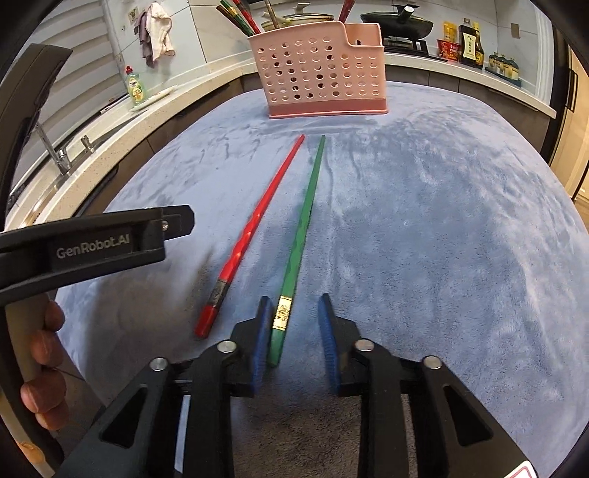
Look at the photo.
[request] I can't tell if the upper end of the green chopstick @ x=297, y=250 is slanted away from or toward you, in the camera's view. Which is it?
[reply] away from me
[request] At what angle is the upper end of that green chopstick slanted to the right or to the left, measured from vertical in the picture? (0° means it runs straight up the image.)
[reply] 13 deg to the right
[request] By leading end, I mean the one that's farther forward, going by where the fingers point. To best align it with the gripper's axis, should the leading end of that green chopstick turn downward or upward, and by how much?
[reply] turn it 38 deg downward
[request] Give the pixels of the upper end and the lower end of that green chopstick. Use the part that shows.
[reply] x=323, y=135 and x=270, y=365
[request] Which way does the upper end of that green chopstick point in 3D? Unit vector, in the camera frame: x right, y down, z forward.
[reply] [0.19, -0.77, 0.61]
